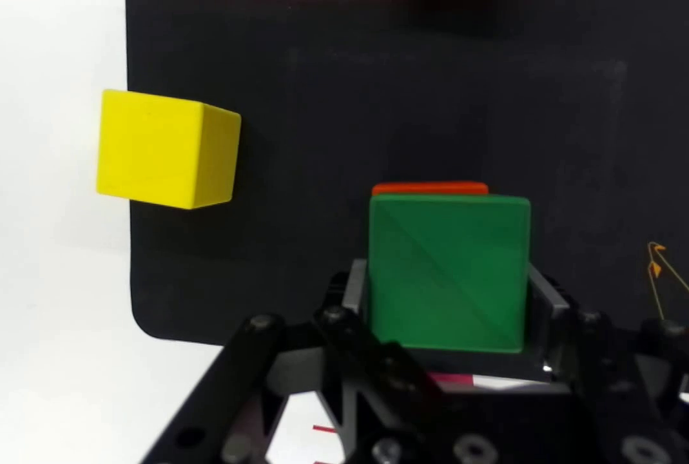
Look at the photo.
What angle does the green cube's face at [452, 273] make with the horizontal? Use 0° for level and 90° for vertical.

3 degrees.

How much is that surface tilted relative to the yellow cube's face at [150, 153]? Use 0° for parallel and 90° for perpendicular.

3 degrees.

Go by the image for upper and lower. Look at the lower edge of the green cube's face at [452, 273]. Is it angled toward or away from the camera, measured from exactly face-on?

Away.

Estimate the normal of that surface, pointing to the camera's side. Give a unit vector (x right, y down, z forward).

(-0.18, 0.11, -0.98)

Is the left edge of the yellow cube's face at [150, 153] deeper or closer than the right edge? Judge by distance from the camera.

Deeper.

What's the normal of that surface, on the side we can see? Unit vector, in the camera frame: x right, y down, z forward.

(-0.15, 0.15, -0.98)

